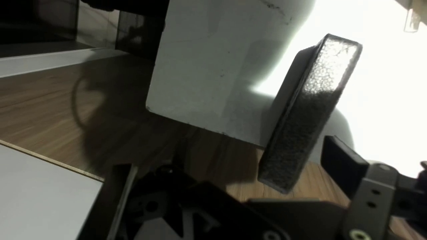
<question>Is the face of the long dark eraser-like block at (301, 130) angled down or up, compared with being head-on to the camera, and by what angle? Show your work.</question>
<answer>Normal (right, down, forward): [-0.23, 0.01, -0.97]
Result: Down by 3 deg</answer>
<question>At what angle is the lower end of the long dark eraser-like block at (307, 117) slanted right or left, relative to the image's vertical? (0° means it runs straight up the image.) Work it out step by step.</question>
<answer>Ends: lower (271, 187); upper (348, 39)
Result: Left by 28 deg</answer>
